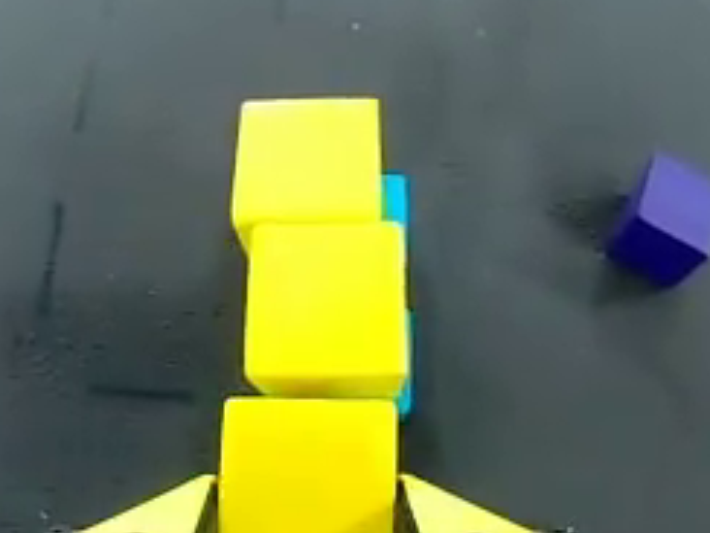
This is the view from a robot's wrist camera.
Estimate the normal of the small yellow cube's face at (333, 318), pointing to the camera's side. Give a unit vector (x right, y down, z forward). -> (-0.03, -0.55, -0.84)
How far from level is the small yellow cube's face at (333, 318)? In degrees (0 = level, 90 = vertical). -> 13°
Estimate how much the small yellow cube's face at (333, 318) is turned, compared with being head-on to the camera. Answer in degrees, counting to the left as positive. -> 4
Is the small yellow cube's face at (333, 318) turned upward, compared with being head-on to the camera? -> yes
